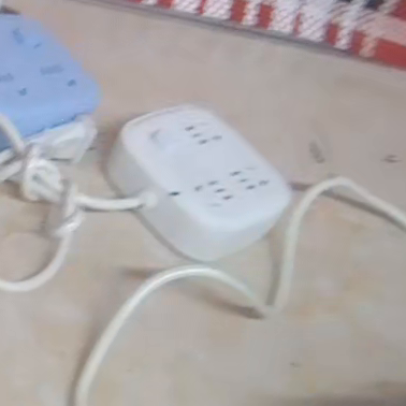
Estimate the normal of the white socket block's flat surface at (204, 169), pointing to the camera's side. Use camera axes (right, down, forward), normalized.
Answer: x=0.47, y=-0.68, z=-0.55
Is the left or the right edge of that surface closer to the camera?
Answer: The left edge.
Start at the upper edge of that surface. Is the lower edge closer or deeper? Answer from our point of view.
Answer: Closer.
